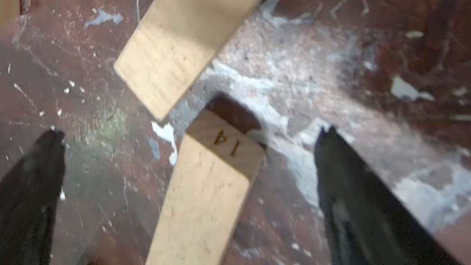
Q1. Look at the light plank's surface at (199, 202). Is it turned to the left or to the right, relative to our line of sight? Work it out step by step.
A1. Normal (right, down, forward): (-0.42, 0.55, -0.72)
Result: left

